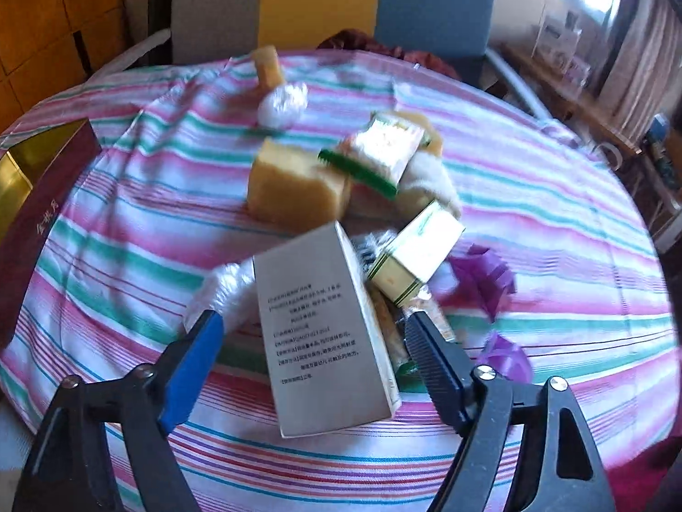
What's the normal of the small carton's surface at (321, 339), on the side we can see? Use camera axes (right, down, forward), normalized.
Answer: [-0.27, -0.40, -0.88]
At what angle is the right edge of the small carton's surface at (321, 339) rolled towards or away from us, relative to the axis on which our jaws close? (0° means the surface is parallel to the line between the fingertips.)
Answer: towards by 21°
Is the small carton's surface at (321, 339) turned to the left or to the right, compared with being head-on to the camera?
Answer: left
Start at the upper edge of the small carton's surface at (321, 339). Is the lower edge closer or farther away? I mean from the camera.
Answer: closer
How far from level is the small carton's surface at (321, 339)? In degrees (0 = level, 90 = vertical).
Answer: 23°
